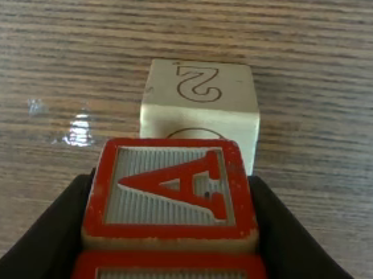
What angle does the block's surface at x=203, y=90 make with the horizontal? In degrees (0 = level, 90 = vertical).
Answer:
88°.
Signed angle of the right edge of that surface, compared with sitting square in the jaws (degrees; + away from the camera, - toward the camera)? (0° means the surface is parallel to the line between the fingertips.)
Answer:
3
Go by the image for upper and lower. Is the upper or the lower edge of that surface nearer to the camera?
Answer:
Lower.
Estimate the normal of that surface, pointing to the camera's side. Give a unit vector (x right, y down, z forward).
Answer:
x=0.07, y=-0.80, z=-0.60
